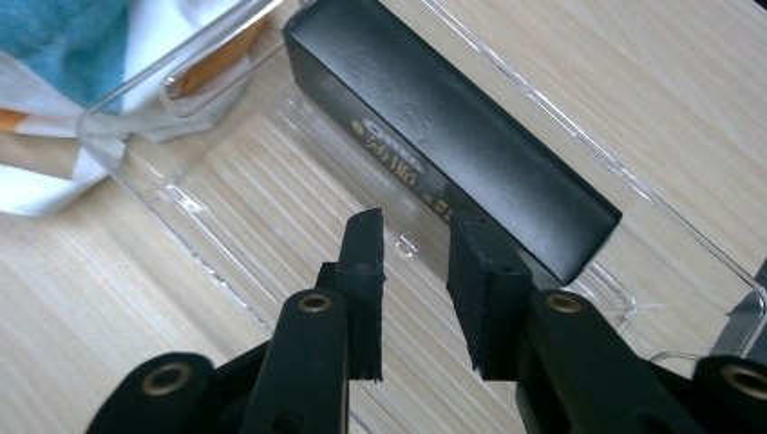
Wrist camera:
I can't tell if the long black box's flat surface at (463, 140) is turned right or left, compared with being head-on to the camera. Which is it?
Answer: Right
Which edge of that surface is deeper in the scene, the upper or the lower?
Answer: Upper
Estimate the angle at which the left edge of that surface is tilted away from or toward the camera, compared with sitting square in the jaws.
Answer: 4° toward
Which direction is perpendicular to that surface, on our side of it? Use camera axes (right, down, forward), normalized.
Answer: (0.09, -0.19, -0.98)
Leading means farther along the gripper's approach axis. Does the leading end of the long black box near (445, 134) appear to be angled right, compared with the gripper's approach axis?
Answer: No
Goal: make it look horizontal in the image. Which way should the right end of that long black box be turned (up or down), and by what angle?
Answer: Turn it 38° up
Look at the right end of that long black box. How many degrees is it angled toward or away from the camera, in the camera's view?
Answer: 7° toward
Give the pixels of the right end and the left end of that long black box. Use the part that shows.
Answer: (597, 254) and (291, 14)
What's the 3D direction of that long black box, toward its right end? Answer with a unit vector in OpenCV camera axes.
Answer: (0.77, 0.63, -0.10)
